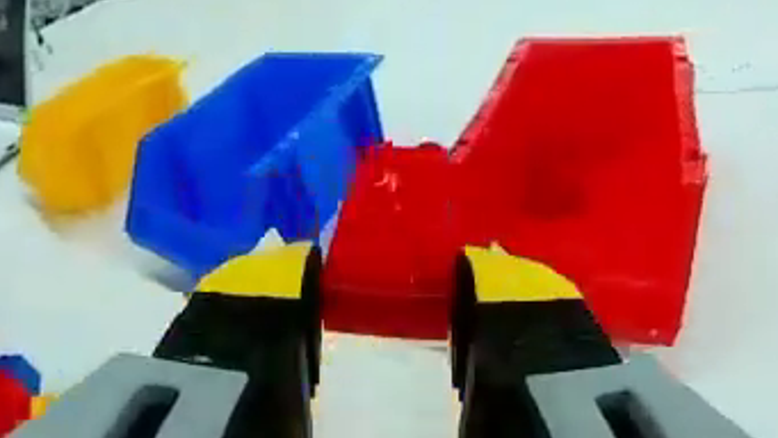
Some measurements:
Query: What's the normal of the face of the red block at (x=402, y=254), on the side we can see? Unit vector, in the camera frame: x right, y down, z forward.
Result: (0.00, -0.71, -0.71)
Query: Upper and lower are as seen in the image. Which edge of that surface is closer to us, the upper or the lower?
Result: Lower.
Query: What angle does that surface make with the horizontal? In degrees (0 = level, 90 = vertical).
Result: 11 deg.
